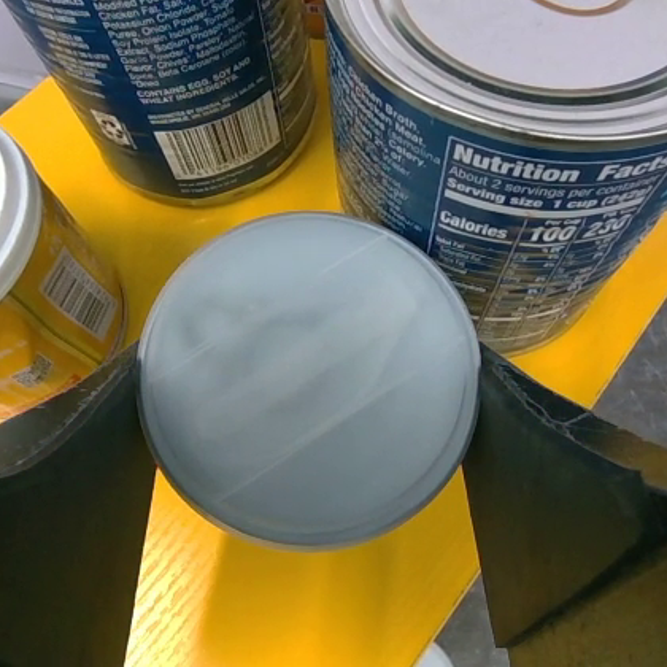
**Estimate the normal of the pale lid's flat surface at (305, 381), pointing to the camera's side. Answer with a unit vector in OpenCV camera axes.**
(-0.01, -0.23, -0.97)

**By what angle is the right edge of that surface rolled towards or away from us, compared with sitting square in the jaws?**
2 degrees towards

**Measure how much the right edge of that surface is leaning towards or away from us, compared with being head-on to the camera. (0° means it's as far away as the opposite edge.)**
3 degrees towards

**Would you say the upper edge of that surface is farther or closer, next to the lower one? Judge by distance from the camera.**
farther

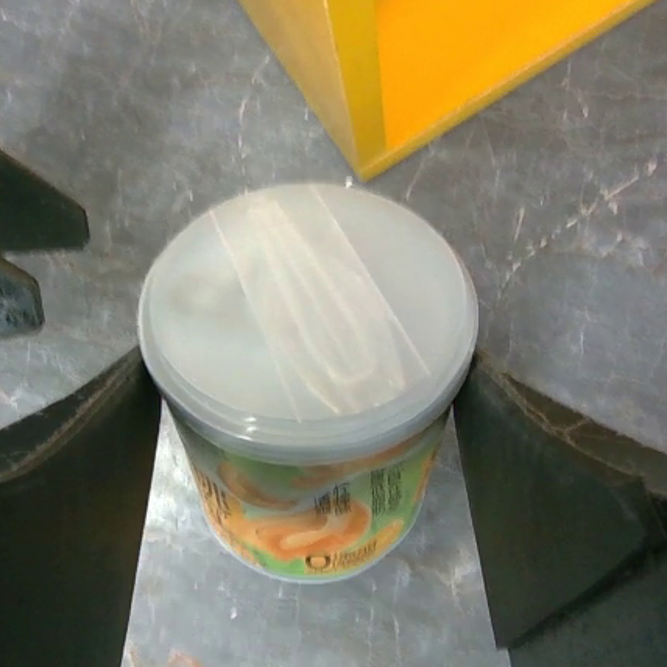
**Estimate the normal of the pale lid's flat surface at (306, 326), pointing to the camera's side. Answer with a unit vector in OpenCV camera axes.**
(-0.02, -0.58, -0.81)

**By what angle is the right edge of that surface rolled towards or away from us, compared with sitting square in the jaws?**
3 degrees towards

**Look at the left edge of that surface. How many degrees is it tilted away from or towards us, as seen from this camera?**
4 degrees away

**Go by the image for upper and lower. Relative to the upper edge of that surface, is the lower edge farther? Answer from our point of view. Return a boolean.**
false

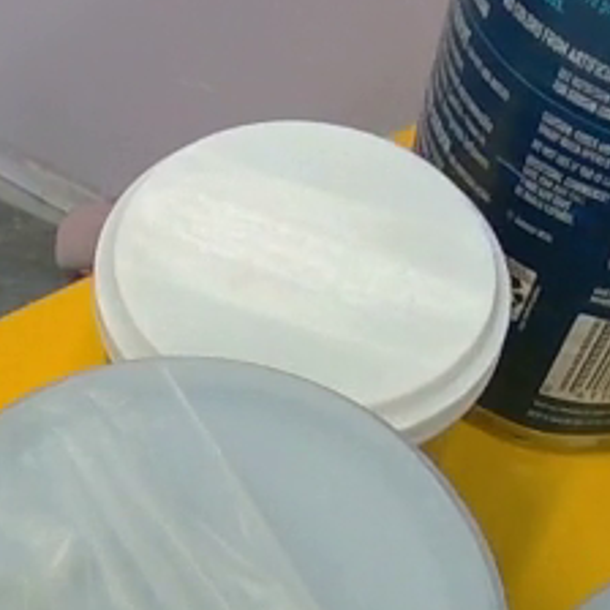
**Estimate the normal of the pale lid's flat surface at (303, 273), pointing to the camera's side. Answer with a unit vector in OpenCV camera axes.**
(0.09, -0.67, -0.74)

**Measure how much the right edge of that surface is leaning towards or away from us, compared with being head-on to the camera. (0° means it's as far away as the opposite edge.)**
7 degrees away

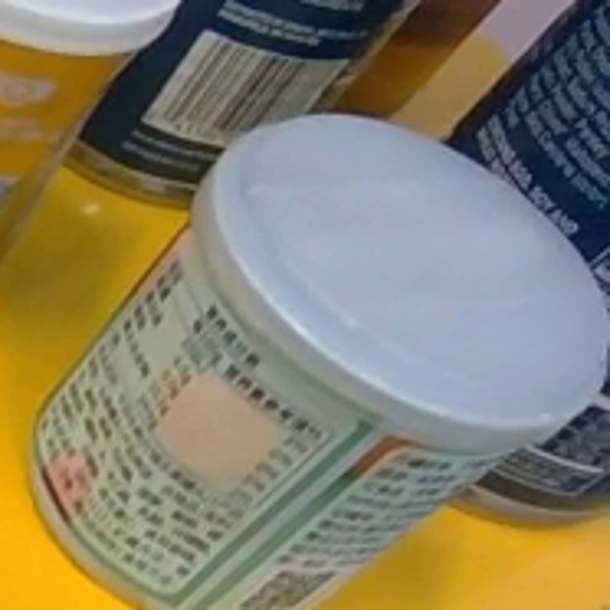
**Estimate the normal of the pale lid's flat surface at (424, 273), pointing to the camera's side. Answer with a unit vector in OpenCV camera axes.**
(0.55, -0.65, -0.53)

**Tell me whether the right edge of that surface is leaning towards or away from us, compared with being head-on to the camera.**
away

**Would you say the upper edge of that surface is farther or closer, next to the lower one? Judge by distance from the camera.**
farther

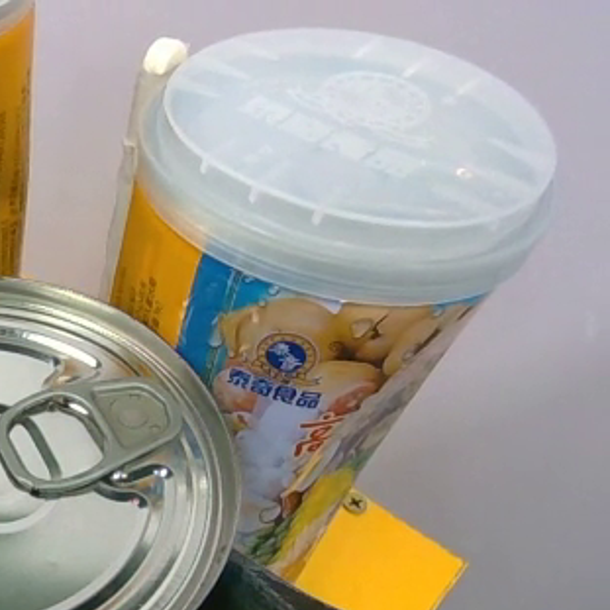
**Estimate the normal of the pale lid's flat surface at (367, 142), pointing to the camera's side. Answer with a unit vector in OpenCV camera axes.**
(0.30, -0.69, -0.66)

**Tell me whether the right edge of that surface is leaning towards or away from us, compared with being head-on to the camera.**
away

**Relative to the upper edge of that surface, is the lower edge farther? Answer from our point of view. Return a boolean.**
false

